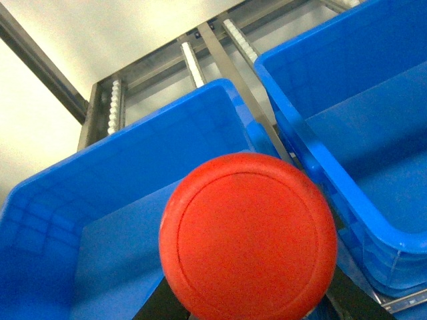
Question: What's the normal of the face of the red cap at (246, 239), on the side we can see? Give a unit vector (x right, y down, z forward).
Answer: x=0.00, y=-0.12, z=-0.99

